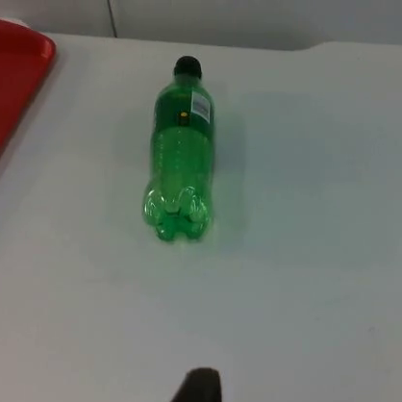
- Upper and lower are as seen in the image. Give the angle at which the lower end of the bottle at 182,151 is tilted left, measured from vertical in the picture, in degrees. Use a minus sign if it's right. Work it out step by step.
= Ends: lower 177,241; upper 188,56
Result: 3
